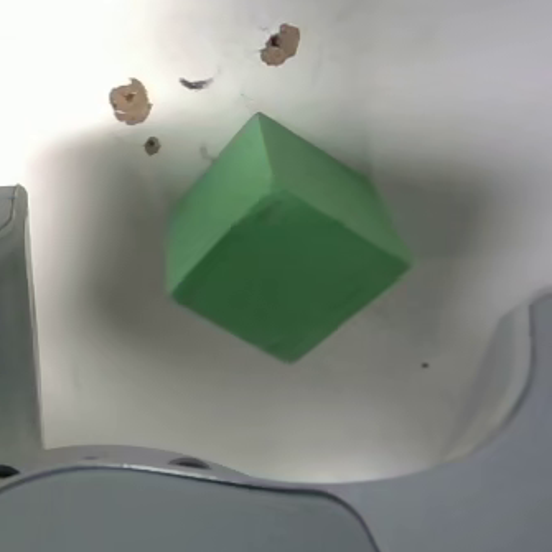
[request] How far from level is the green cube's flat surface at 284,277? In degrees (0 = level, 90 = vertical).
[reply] 2°
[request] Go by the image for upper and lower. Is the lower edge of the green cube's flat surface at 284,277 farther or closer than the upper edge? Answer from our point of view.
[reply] farther
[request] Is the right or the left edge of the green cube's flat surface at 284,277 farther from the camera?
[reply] the right edge
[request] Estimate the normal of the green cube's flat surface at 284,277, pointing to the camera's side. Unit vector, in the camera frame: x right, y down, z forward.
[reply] x=0.11, y=0.58, z=-0.81
